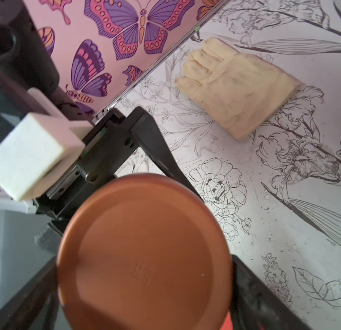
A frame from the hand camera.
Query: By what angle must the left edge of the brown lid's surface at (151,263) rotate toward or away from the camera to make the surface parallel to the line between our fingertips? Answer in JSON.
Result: {"turn": "toward", "degrees": 3}
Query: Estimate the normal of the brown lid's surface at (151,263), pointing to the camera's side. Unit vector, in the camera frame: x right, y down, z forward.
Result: (0.09, -0.03, -1.00)
